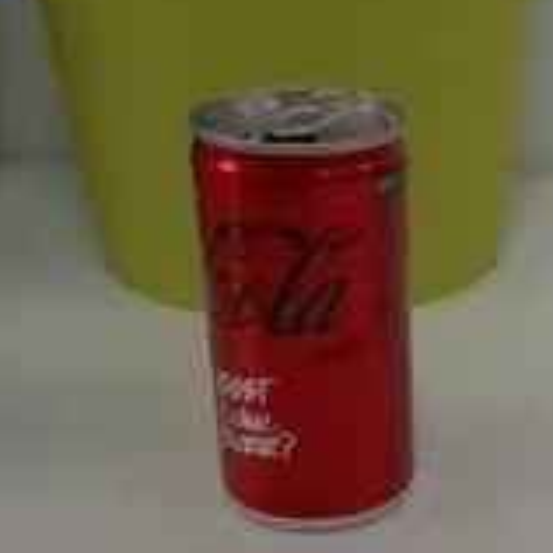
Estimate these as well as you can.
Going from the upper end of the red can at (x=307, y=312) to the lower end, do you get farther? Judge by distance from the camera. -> Yep
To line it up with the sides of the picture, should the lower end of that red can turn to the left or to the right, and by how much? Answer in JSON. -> {"turn": "left", "degrees": 3}
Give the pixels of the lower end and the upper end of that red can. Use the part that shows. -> (x=319, y=526) and (x=296, y=89)
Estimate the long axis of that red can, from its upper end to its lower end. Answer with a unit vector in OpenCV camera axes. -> x=0.04, y=0.92, z=0.38
